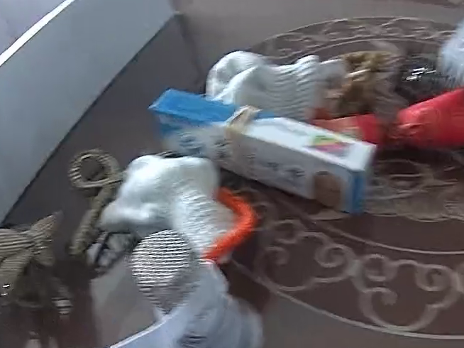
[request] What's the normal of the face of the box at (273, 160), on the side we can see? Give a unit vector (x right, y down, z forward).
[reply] x=-0.50, y=0.66, z=-0.56
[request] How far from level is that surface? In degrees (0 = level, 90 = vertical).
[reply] 88°
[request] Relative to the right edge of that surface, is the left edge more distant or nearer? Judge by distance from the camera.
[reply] more distant
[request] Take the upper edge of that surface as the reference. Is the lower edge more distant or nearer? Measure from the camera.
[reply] more distant
